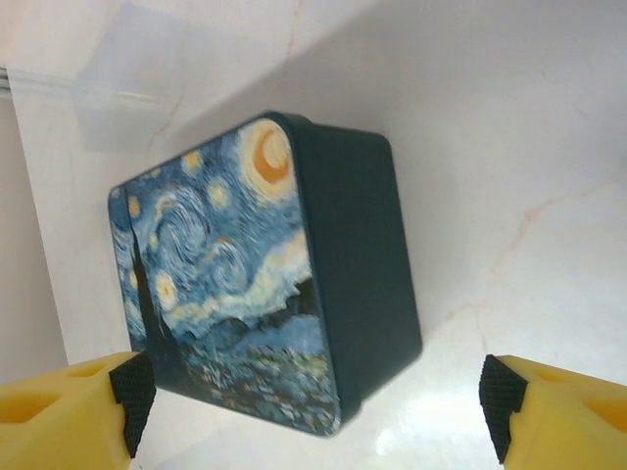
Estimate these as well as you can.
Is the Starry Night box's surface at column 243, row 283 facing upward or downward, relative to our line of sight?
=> down
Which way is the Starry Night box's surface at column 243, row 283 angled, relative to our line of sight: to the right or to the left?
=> left
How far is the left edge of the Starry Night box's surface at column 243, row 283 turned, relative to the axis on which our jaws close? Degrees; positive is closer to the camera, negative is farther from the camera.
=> -40
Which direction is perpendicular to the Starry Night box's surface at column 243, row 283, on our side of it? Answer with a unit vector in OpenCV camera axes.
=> (-0.64, 0.12, -0.76)
